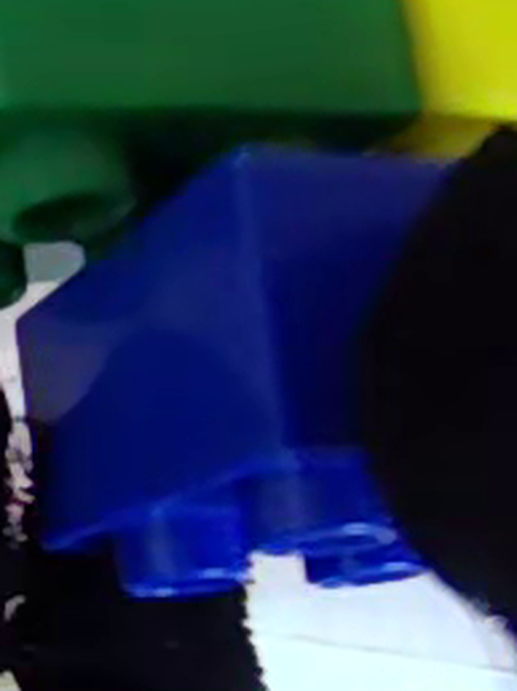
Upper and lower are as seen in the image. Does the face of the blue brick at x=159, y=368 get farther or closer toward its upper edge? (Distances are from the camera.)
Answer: Farther.
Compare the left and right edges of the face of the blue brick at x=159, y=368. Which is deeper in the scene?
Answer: Left.
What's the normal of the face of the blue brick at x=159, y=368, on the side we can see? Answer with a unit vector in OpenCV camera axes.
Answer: x=-0.79, y=-0.10, z=-0.60
